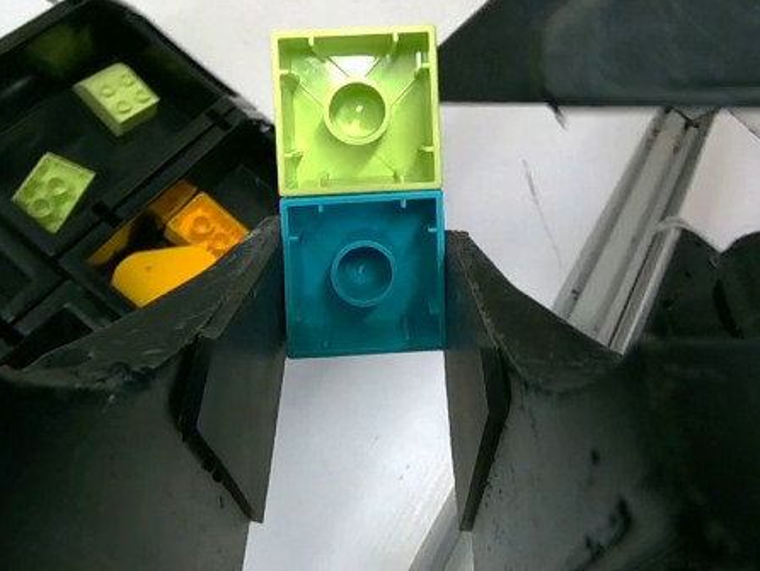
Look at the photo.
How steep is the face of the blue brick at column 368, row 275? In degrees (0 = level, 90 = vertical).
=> 37 degrees.
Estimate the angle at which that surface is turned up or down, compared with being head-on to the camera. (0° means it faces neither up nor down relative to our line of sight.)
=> 10 degrees down.
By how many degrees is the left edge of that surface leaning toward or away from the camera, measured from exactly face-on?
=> 1 degree away.
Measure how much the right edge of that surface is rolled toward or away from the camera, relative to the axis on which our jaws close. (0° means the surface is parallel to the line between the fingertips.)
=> 1 degree away.
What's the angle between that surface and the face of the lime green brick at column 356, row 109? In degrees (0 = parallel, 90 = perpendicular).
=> 2 degrees.
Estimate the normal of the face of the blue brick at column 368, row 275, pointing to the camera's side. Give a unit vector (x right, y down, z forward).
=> (-0.01, 0.19, -0.98)
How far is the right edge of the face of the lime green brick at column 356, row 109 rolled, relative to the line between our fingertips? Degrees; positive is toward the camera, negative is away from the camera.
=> 1
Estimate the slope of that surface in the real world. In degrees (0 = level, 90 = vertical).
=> 38 degrees.
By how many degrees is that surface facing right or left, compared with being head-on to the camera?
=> 4 degrees left.
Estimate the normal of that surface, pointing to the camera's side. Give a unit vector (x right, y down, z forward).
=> (-0.04, 0.18, -0.98)
